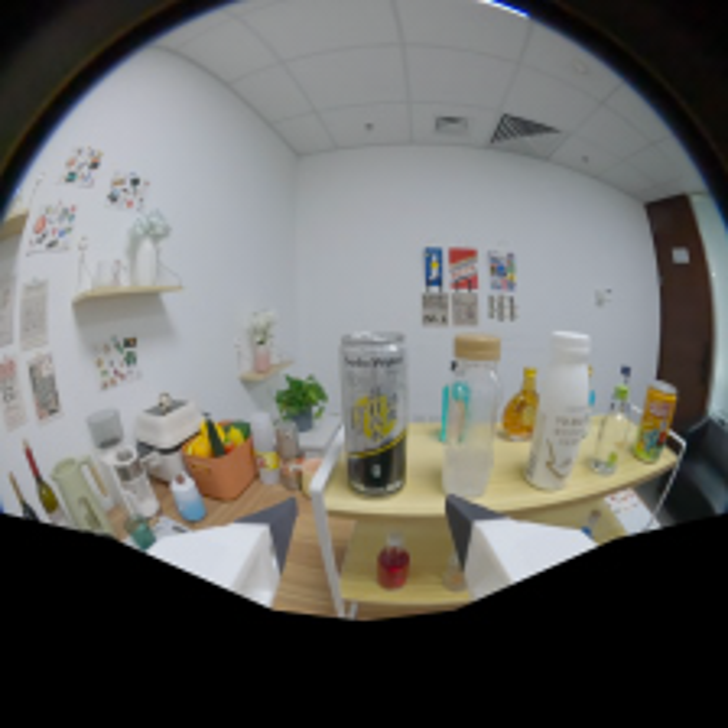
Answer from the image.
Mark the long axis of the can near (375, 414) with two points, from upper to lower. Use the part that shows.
(373, 332) and (376, 495)
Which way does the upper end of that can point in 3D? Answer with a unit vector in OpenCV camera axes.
(-0.03, -0.98, -0.22)
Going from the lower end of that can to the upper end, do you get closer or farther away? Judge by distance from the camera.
closer
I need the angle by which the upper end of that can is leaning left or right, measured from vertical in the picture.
left by 1 deg
